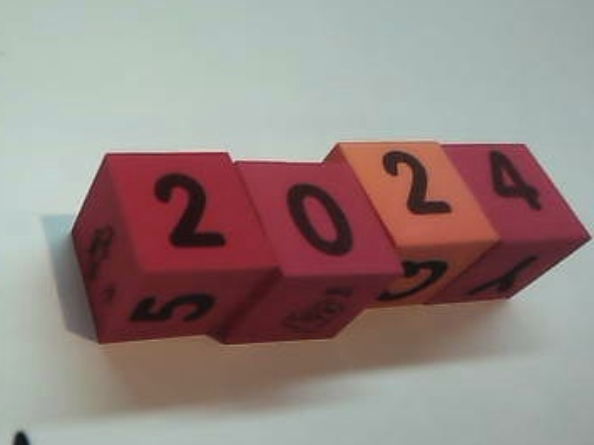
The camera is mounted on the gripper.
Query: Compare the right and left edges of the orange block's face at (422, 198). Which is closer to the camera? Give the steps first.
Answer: Normal (right, down, forward): (0.46, -0.58, -0.68)
Result: left
